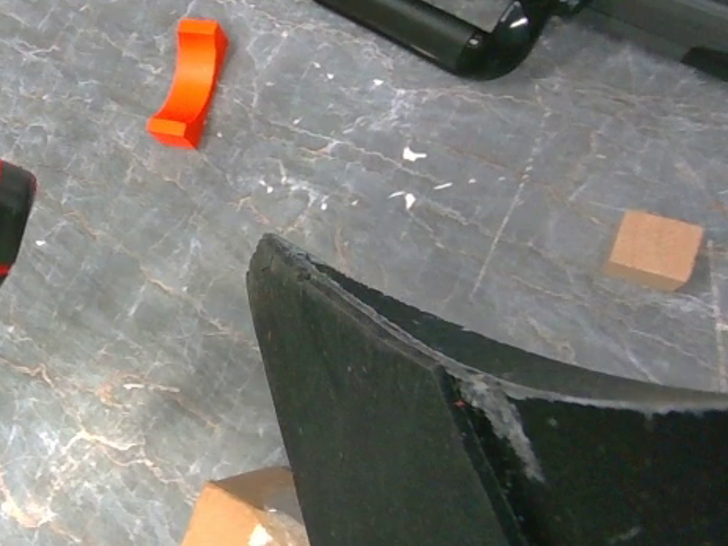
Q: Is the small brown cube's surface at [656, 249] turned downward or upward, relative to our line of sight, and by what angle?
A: up by 13°
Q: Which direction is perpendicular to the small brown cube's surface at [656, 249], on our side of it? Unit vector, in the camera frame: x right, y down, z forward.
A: x=-0.10, y=-0.17, z=-0.98
